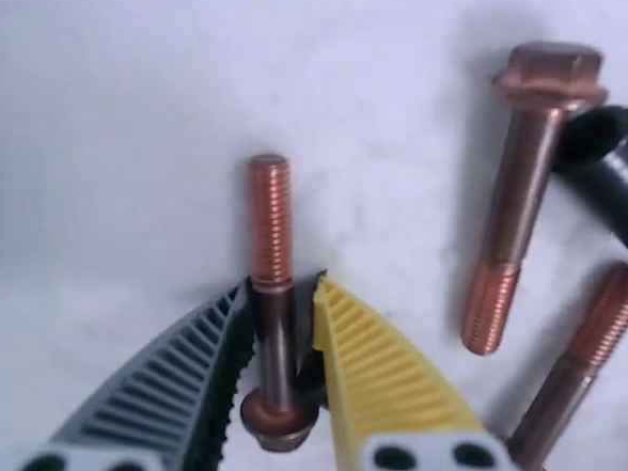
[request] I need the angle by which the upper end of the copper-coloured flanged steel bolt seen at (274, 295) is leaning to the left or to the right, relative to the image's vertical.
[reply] Left by 1°
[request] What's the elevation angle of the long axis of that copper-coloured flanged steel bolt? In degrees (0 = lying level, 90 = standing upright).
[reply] 4°
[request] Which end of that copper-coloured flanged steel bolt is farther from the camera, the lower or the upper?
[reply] Lower
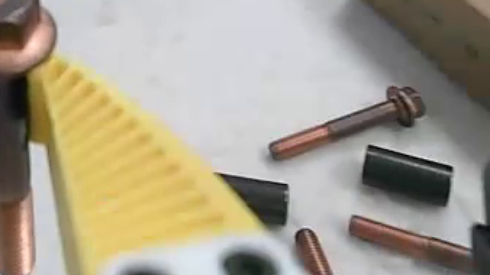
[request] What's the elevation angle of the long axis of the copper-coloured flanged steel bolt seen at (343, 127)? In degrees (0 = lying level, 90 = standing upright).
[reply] 4°
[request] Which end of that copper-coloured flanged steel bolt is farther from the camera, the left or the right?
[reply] Right
